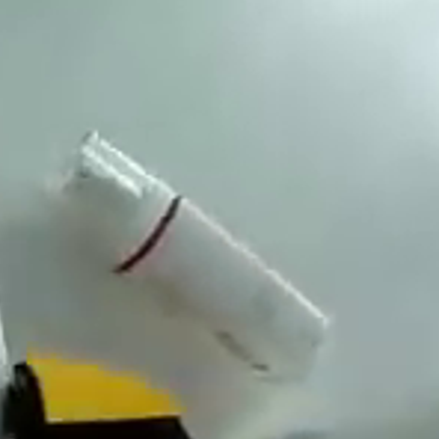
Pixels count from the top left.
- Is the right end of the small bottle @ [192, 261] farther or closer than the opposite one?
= farther
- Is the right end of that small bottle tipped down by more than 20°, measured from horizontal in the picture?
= yes
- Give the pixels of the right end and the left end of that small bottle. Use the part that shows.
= [315, 360] and [66, 163]
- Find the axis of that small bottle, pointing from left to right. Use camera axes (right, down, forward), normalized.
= (0.78, 0.60, 0.19)
